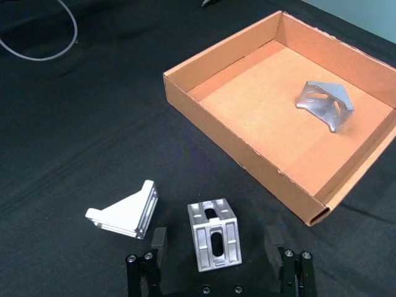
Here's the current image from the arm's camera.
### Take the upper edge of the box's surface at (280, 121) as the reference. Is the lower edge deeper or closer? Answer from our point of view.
closer

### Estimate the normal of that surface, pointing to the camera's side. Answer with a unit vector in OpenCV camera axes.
(0.03, -0.55, -0.83)

